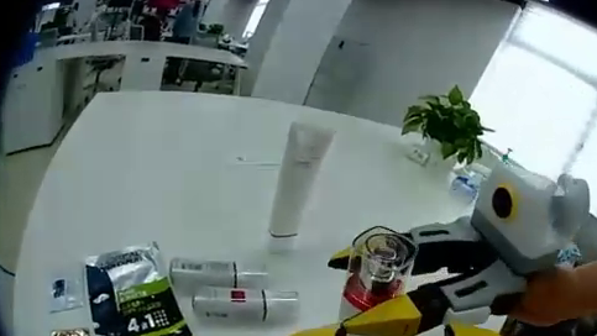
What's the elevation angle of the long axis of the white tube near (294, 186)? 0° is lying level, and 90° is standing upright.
88 degrees.
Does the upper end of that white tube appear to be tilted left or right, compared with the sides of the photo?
Right.
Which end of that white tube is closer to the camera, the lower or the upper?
Upper.
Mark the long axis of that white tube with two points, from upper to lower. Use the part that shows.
(314, 124) and (278, 249)
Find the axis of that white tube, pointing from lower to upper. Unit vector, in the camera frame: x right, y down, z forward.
(0.27, -0.89, -0.38)
